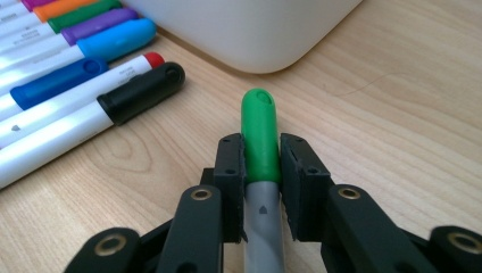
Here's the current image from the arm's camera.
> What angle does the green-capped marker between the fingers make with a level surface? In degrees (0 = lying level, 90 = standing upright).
1°.
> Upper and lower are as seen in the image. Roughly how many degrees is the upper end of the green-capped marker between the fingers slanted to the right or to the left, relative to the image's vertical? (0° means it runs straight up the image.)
4° to the left.
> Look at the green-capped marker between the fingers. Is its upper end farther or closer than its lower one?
Farther.
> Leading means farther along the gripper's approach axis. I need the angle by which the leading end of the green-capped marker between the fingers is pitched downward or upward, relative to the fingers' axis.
43° upward.
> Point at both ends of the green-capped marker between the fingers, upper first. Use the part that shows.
column 257, row 88 and column 264, row 183
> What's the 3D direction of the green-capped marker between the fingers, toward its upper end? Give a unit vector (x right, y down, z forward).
[-0.02, -0.87, 0.50]
